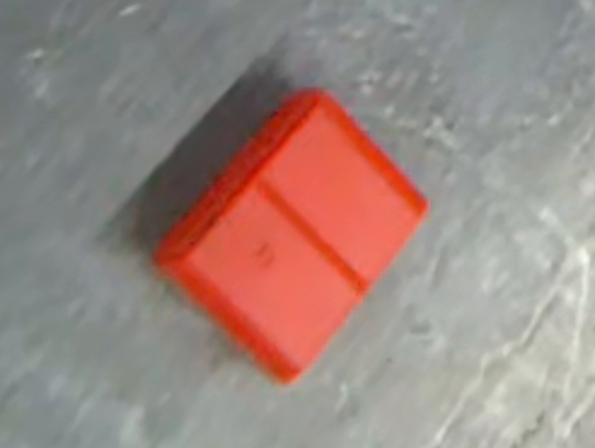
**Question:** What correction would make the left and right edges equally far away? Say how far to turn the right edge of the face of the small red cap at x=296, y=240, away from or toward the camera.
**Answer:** turn it toward the camera by 23 degrees

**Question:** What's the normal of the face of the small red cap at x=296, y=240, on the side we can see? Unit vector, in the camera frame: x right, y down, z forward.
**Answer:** x=0.38, y=0.13, z=-0.91

